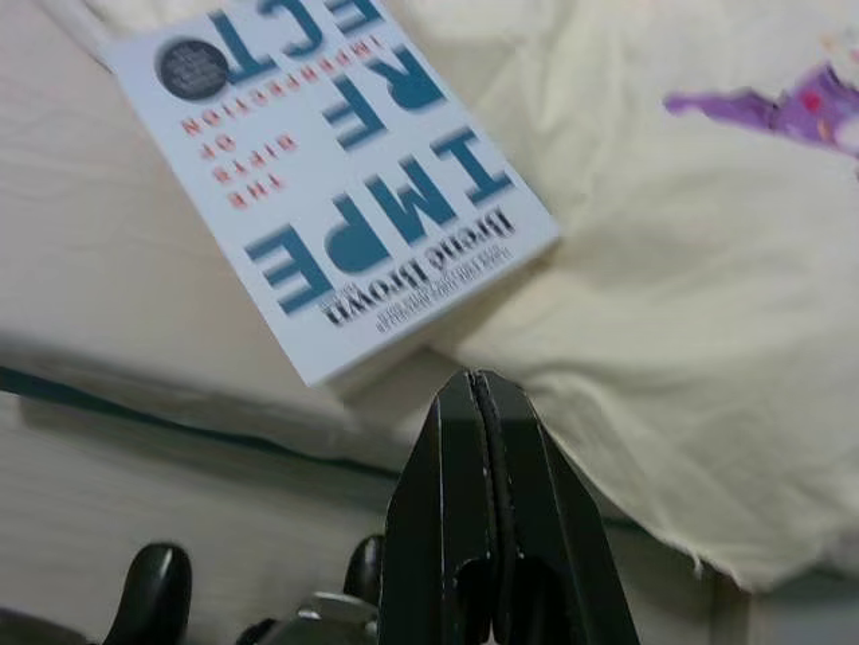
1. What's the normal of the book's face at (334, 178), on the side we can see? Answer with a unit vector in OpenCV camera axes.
[0.02, -0.30, -0.95]
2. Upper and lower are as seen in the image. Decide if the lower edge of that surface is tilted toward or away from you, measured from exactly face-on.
Toward
